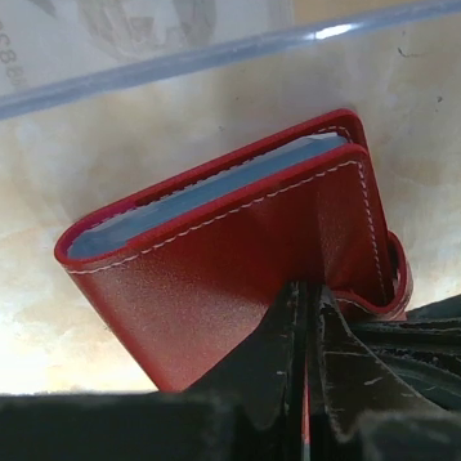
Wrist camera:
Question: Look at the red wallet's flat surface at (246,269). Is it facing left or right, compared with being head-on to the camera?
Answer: Right.

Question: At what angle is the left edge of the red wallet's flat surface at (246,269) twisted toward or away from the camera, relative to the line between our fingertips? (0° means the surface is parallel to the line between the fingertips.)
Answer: 19° toward.

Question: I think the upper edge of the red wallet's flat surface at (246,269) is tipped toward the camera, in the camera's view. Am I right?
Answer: Yes.

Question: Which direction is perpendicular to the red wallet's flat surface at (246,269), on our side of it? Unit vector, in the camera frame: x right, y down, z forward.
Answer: x=0.21, y=0.53, z=-0.82

